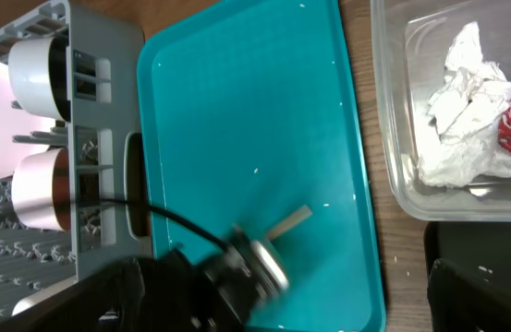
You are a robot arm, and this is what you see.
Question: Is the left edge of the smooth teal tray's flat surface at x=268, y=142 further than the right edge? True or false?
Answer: true

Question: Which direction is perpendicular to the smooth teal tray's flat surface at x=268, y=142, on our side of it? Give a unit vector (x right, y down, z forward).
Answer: [-0.53, -0.01, -0.85]

